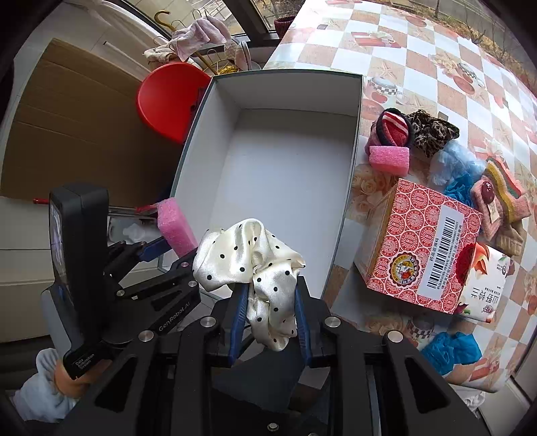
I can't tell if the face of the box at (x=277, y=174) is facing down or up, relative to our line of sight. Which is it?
Up.
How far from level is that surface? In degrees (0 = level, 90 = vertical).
0°.
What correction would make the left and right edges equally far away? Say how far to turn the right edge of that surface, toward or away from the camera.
Turn it 18° away from the camera.
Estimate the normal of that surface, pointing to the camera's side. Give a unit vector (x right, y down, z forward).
(-0.33, -0.08, -0.94)
